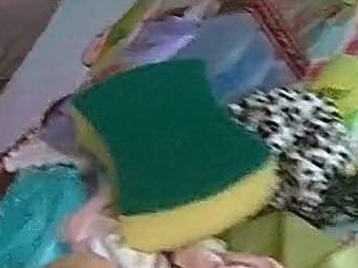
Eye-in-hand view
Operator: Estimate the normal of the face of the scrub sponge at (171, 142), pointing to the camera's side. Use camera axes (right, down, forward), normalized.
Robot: (-0.08, -0.75, -0.66)
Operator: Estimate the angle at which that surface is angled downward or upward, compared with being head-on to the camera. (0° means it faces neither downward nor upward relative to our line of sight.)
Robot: Upward by 48°.
